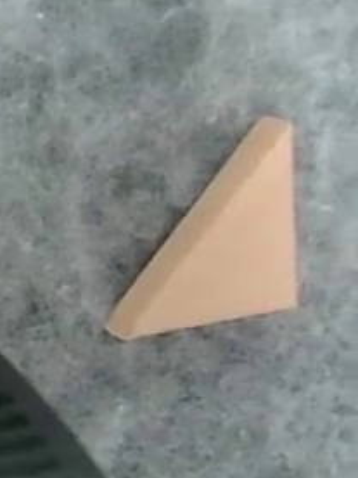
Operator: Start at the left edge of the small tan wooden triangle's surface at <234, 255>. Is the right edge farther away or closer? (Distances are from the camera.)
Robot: Farther away.
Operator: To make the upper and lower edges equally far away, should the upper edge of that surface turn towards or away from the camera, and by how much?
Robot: Turn it away from the camera by 16°.
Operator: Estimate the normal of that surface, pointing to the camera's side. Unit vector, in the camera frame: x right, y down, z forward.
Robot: x=0.52, y=0.21, z=-0.83
